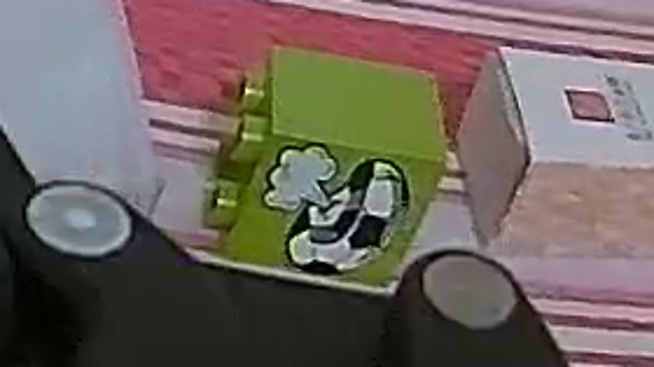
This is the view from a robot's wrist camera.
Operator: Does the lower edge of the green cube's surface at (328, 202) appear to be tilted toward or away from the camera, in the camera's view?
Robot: away
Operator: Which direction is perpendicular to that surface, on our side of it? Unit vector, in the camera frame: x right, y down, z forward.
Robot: [0.05, 0.57, -0.82]
